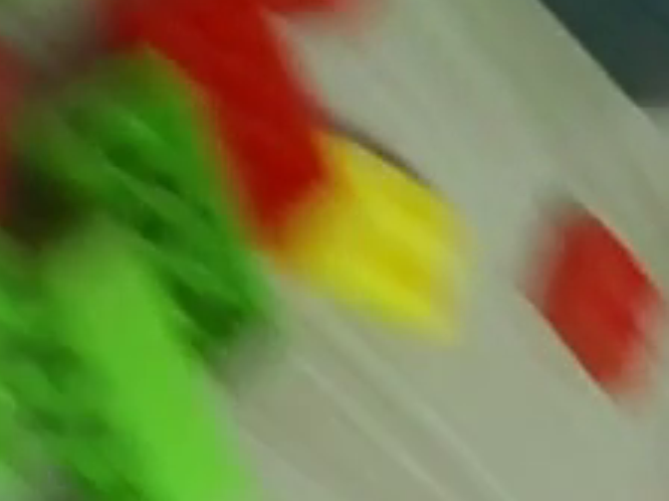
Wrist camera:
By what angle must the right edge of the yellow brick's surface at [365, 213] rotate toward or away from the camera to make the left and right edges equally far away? turn it 48 deg toward the camera
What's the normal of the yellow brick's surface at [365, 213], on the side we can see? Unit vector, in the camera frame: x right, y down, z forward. [0.73, 0.02, -0.68]
